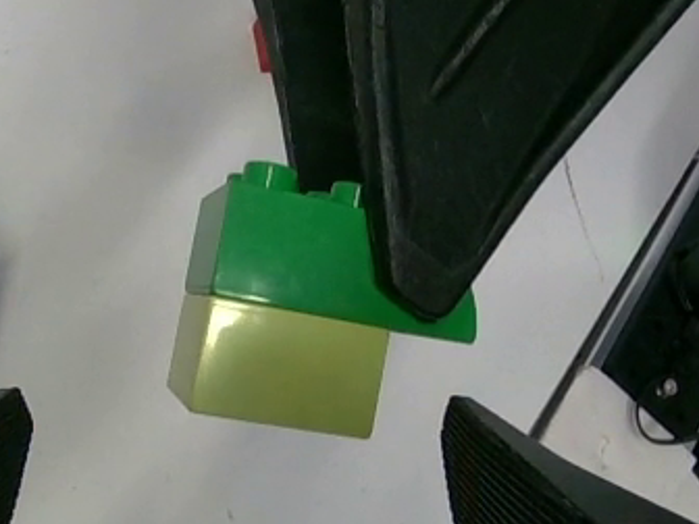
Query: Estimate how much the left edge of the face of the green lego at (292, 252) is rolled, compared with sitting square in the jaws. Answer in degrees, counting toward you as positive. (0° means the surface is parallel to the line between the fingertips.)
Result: 14
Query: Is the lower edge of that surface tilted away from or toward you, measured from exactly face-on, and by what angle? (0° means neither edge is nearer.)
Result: toward by 14 degrees
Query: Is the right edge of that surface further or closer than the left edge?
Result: further
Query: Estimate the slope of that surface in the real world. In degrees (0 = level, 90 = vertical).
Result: 8 degrees
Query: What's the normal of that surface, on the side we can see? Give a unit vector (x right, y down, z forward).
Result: x=0.34, y=-0.22, z=-0.92
